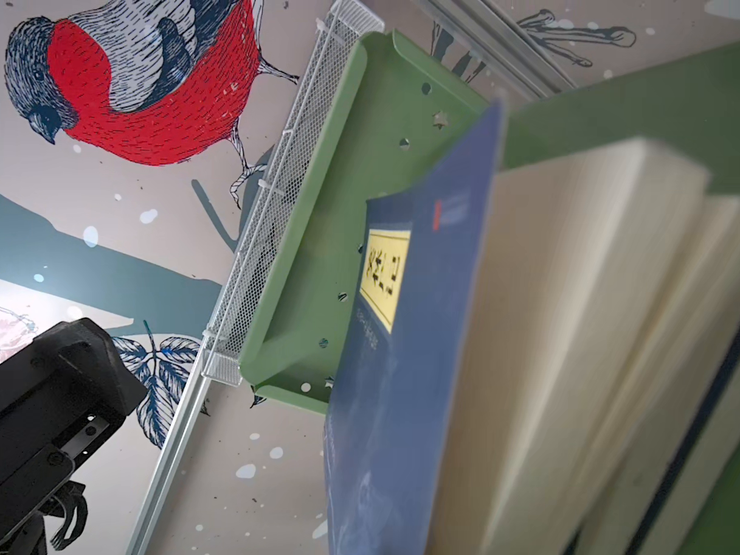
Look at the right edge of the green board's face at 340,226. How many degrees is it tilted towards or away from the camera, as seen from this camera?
15 degrees away
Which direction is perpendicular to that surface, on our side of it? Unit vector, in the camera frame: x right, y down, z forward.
x=0.32, y=0.21, z=-0.92
